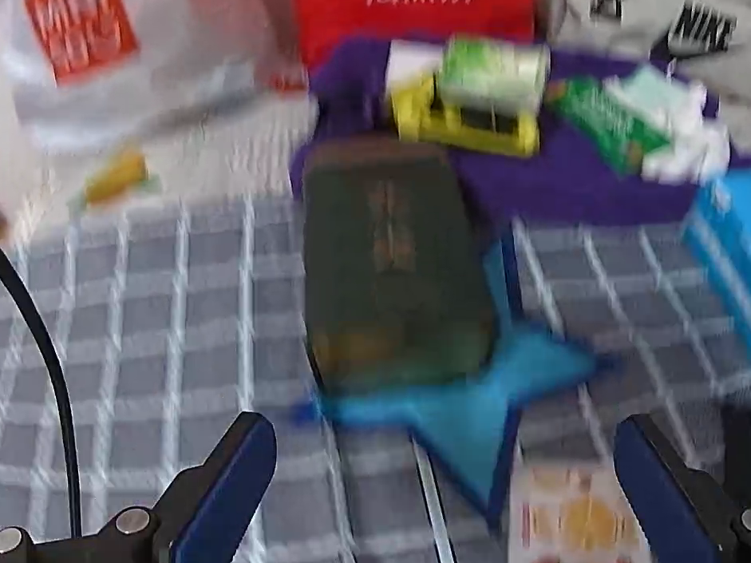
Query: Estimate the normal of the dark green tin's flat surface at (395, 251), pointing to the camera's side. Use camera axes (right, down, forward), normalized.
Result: (-0.07, -0.62, -0.79)
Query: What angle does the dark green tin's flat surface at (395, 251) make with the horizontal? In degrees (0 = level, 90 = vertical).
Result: 2°
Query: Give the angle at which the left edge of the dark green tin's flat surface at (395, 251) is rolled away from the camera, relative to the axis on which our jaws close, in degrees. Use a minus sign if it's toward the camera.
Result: -2
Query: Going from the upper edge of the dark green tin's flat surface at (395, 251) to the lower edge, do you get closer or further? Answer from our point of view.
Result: closer
